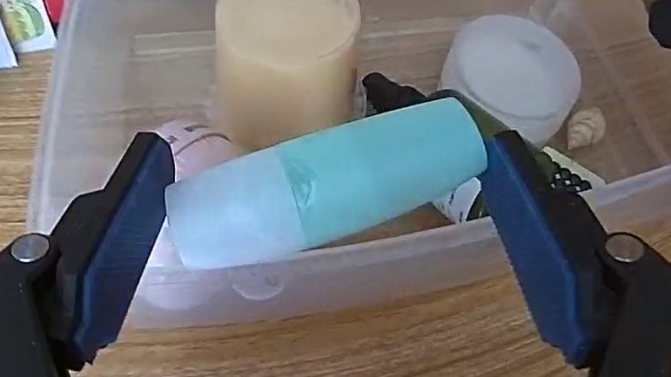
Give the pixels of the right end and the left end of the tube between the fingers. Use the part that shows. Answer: (479, 128) and (165, 234)
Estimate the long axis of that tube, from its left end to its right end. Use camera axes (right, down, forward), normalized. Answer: x=0.94, y=-0.33, z=0.13
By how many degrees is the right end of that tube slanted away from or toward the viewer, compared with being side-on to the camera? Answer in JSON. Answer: {"direction": "away", "degrees": 7}
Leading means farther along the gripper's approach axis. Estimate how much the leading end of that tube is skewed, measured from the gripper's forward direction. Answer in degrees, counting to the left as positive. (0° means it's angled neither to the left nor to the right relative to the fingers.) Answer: -74
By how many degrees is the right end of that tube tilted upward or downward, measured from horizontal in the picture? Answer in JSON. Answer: {"direction": "up", "degrees": 19}
